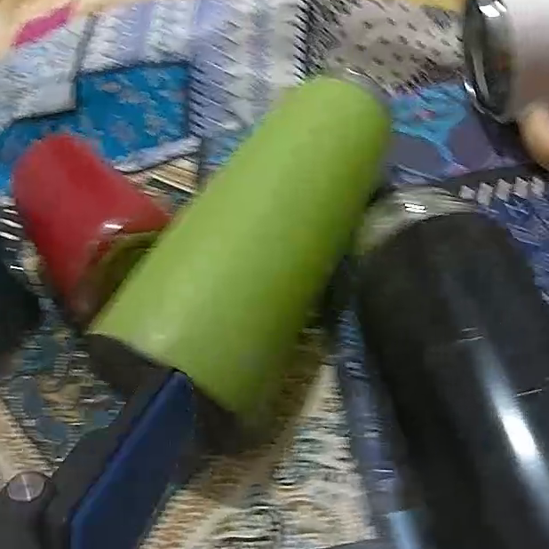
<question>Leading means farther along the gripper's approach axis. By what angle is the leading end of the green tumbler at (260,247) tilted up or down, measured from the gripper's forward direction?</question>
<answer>Up by 27 degrees</answer>
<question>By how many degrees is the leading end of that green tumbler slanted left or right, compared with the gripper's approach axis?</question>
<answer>Right by 17 degrees</answer>
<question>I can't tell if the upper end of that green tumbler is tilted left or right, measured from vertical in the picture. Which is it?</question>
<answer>Right</answer>
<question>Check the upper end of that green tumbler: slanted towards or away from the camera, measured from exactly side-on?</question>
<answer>Away</answer>
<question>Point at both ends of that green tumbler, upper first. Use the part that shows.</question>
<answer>(371,82) and (160,416)</answer>
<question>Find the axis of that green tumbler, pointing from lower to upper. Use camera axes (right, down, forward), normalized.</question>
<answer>(0.42, -0.72, 0.55)</answer>
